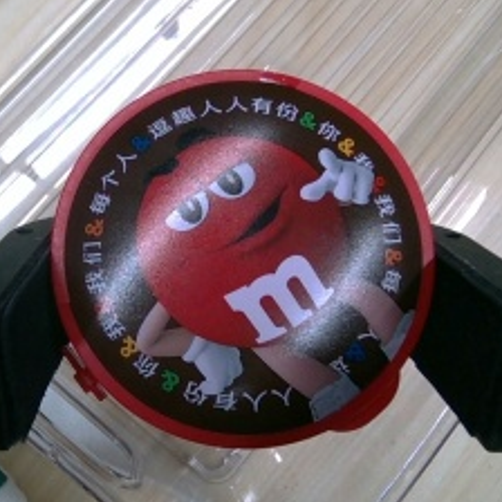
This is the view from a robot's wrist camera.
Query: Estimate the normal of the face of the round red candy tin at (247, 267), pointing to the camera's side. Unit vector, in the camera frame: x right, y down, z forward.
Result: [0.11, -0.07, -0.99]
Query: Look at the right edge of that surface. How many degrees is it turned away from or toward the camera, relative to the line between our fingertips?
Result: Away by 1 degree
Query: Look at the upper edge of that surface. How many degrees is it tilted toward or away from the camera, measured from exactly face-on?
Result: Away by 2 degrees
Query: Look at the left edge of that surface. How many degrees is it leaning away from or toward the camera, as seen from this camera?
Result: Toward by 6 degrees
